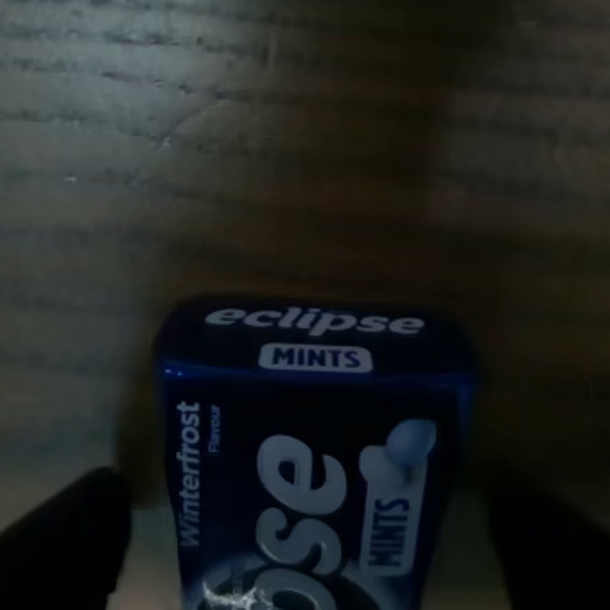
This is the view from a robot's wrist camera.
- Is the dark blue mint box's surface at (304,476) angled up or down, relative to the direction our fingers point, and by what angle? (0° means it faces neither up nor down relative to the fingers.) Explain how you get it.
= Normal (right, down, forward): (-0.04, 0.30, -0.95)
Fingers: (0.04, -0.49, 0.87)
Result: 12° up
